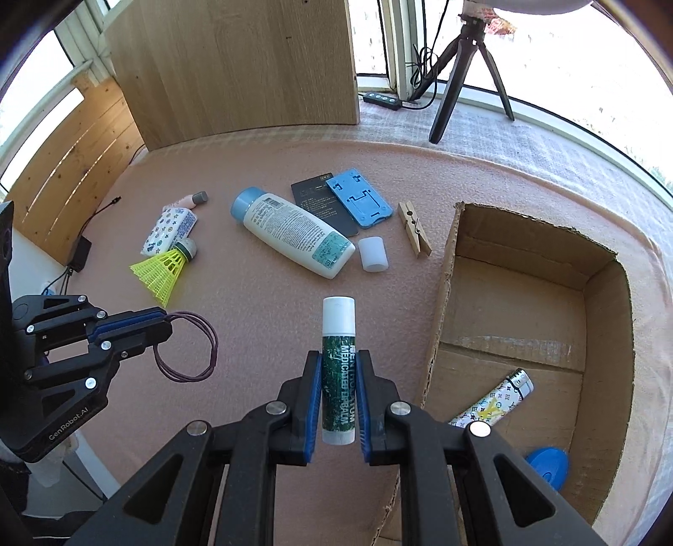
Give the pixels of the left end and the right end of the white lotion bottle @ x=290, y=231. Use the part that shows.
x=236, y=197 and x=345, y=266
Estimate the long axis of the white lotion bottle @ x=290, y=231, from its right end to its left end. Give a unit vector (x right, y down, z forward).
x=-0.77, y=-0.53, z=0.35
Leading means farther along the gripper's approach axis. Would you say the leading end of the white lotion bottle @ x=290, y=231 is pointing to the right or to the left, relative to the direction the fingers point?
left
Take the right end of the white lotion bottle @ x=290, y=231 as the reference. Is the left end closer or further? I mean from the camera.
further
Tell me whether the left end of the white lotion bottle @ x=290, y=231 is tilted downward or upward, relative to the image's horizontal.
up
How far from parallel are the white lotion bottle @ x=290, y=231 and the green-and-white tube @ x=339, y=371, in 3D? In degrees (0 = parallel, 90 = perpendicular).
54°
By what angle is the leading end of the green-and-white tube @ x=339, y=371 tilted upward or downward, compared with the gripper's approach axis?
62° up
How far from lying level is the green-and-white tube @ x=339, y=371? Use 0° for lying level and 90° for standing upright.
10°
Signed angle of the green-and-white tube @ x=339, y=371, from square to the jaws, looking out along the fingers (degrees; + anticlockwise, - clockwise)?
-1
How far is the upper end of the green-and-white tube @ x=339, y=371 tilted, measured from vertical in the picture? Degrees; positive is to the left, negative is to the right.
-1
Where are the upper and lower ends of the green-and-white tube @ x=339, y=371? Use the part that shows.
x=340, y=296 and x=337, y=444
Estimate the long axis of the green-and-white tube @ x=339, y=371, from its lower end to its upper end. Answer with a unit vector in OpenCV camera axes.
x=0.02, y=-0.95, z=0.30
